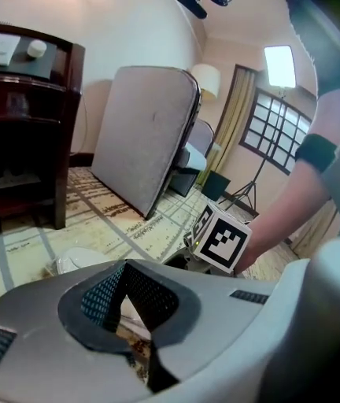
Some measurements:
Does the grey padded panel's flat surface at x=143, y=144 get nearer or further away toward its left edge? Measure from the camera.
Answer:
further away
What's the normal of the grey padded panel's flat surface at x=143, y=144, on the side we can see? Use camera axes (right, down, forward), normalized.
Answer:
[-0.40, 0.17, -0.90]
